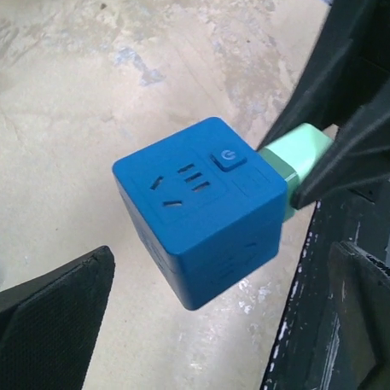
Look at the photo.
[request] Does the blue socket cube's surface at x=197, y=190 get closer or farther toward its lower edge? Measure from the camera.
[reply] Closer.
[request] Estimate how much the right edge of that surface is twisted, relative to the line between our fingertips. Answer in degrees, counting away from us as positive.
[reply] 1
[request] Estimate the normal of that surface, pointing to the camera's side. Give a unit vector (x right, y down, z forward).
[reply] (-0.08, -0.58, -0.81)
